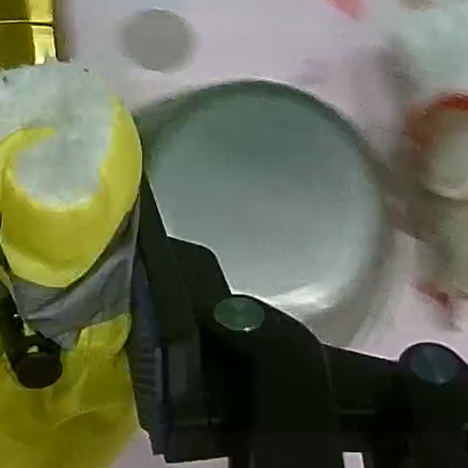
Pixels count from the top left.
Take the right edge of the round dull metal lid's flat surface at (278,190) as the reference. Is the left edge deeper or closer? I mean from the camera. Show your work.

Normal (right, down, forward): x=0.22, y=-0.31, z=-0.93
Result: Closer.

